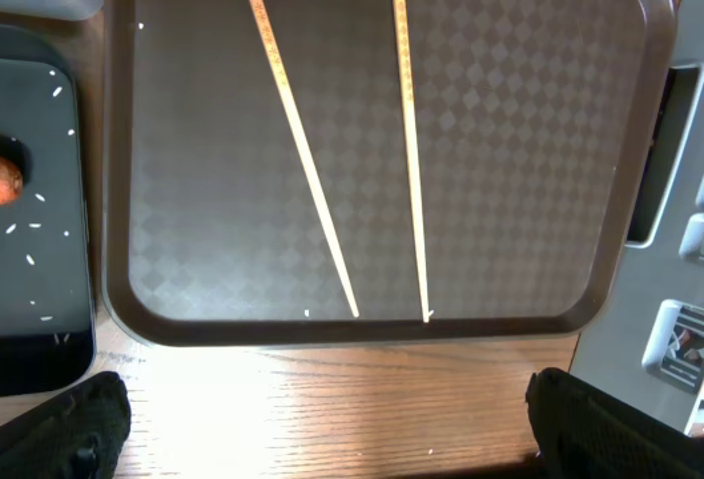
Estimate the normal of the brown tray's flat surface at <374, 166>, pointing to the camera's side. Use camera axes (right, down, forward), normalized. [0.36, 0.22, -0.91]
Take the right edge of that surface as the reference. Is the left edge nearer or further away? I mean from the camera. Nearer.
